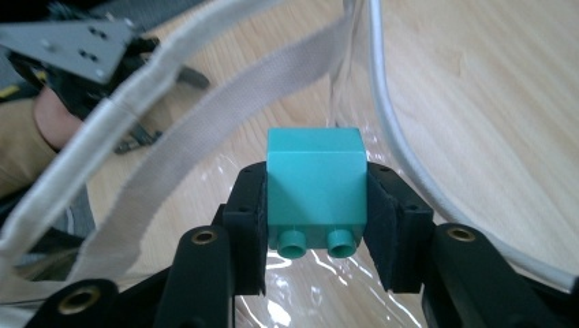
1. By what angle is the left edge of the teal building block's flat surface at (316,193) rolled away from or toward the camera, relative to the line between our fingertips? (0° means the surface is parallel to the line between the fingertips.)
0°
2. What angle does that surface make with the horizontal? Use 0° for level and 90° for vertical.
18°
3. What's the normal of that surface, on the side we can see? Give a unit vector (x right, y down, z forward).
[0.01, -0.05, -1.00]
